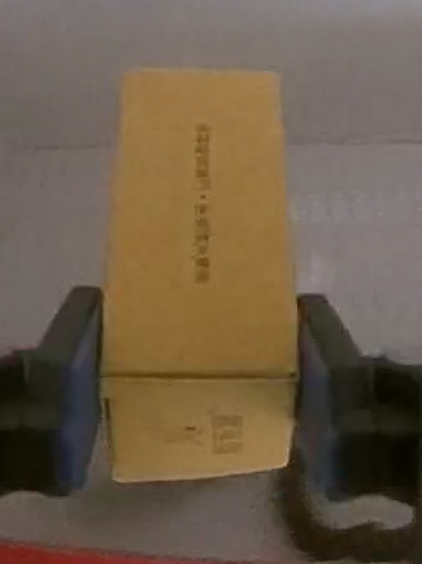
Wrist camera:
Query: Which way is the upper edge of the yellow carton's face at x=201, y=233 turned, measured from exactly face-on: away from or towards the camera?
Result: Away.
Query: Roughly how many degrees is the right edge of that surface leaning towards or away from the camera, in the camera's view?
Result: 1 deg towards.
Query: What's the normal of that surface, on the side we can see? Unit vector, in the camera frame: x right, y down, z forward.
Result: x=-0.01, y=-0.57, z=-0.82
